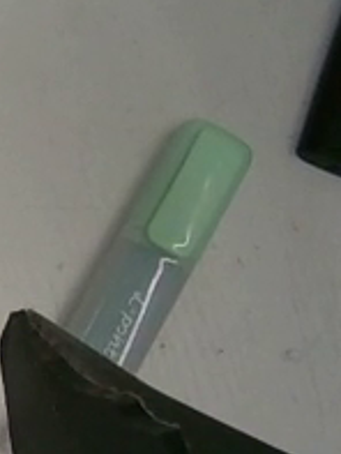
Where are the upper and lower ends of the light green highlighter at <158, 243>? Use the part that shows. <222, 129> and <96, 352>
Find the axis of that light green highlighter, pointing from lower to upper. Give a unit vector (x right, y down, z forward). x=0.45, y=-0.85, z=0.29
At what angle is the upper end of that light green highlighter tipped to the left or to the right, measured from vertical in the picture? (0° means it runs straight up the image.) right by 29 degrees
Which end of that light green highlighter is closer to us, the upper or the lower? lower
